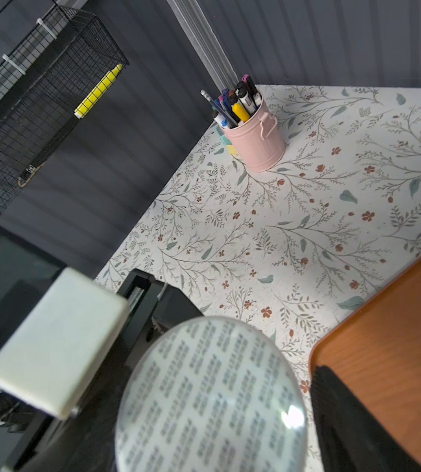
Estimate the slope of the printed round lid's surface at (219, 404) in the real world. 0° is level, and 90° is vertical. 36°.
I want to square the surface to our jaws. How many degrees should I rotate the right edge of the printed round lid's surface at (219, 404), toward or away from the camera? Turn it toward the camera by 4°.
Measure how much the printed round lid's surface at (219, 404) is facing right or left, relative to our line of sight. Right by 3°.
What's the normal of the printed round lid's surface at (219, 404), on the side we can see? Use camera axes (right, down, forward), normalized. x=0.02, y=-0.50, z=-0.86
